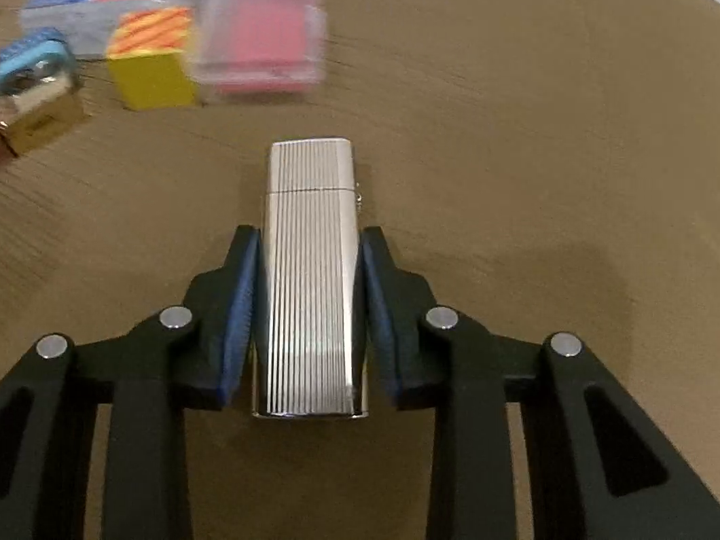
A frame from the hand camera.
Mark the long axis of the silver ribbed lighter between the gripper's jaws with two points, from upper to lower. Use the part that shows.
<315, 137> and <302, 419>
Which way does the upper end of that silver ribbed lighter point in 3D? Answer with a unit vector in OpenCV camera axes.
(-0.02, -0.94, 0.35)
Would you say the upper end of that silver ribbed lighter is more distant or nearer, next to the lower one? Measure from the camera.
more distant
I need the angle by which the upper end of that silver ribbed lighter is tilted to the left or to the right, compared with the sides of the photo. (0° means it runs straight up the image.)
3° to the right
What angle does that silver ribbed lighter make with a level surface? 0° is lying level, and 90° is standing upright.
0°
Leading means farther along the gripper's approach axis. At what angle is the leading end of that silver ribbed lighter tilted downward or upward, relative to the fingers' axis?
35° upward
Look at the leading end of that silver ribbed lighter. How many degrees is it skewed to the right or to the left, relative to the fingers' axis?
3° to the right
